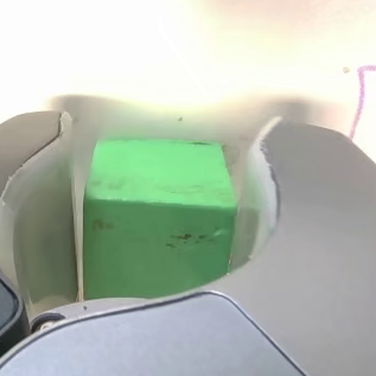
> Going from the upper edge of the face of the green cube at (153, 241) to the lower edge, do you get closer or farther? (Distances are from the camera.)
farther
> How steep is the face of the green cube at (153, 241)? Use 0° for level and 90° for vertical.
9 degrees
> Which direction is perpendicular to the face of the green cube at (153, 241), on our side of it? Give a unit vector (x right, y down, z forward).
(0.04, 0.38, -0.92)
